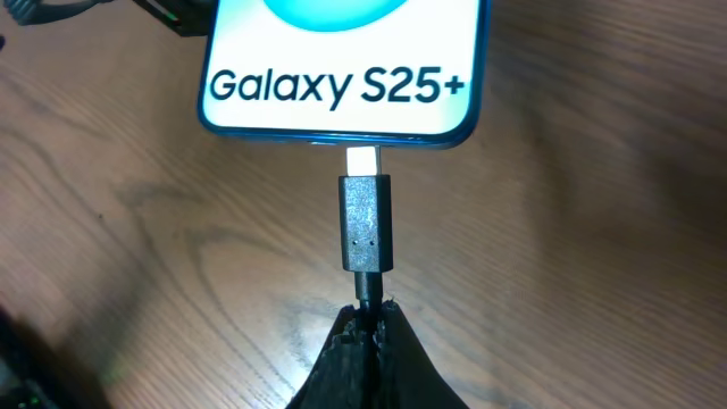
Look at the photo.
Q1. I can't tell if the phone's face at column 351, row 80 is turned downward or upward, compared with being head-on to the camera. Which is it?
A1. upward

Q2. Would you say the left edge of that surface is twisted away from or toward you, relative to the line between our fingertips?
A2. away from me

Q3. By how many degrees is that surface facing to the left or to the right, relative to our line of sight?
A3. 20° to the left

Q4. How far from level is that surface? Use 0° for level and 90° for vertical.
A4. 7°

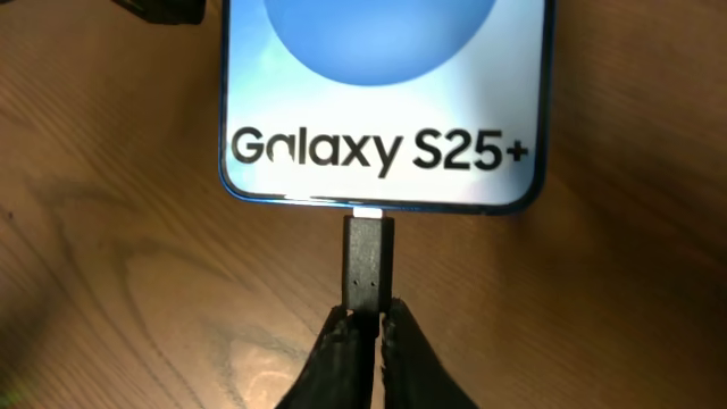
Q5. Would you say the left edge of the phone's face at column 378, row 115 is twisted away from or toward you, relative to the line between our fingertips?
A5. away from me

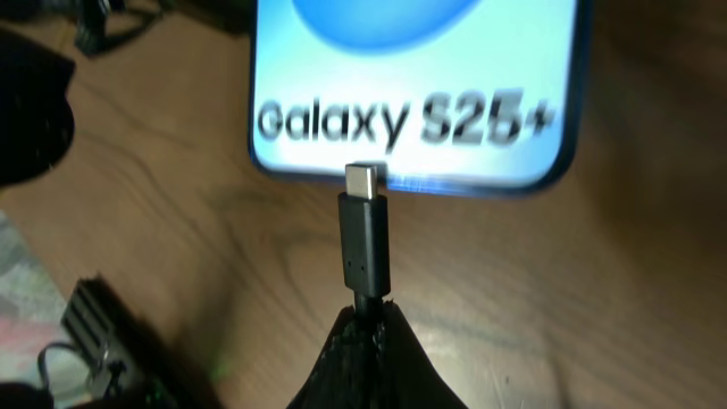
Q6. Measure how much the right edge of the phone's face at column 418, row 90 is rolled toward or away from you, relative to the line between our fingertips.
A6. 28° toward me

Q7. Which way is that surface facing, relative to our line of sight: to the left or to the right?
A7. to the left

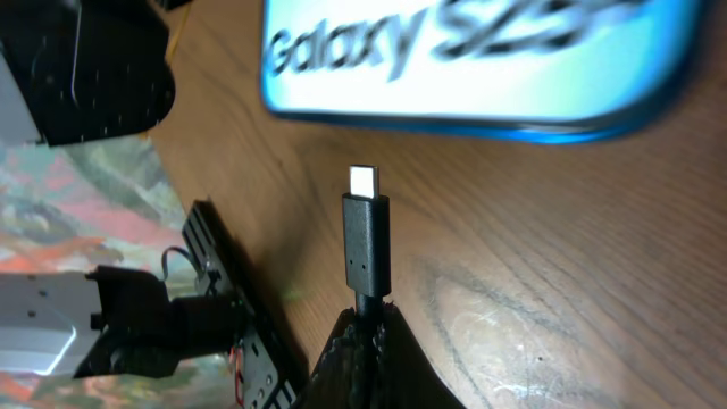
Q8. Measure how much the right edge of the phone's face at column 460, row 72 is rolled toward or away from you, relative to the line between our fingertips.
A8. 45° toward me

